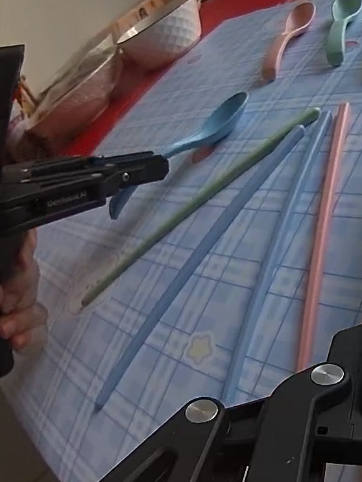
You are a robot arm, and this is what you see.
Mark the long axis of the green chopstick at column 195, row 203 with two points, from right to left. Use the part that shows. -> column 319, row 109 and column 81, row 305
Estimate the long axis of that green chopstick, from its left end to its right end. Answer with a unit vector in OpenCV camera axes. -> (0.76, -0.61, -0.20)
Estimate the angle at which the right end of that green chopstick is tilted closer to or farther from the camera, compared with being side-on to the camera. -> Closer by 7°.
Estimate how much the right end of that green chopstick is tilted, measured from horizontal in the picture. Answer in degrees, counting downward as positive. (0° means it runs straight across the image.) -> -39
